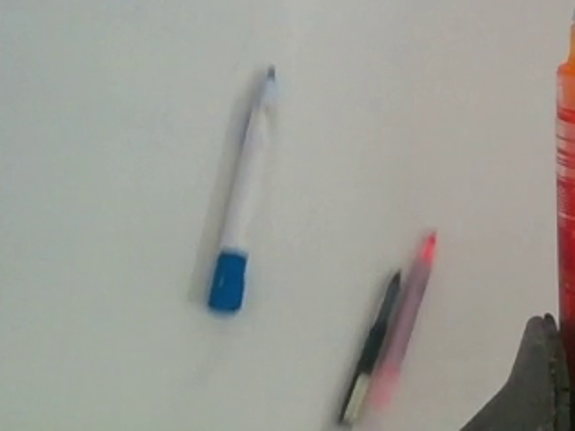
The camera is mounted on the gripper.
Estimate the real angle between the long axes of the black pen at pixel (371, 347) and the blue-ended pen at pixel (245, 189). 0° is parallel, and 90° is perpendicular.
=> 14°.
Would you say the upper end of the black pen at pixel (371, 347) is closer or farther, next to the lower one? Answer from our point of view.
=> Farther.
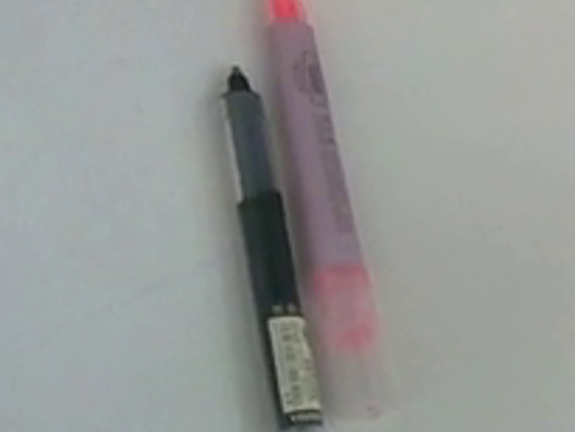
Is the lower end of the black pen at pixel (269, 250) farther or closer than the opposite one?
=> Closer.
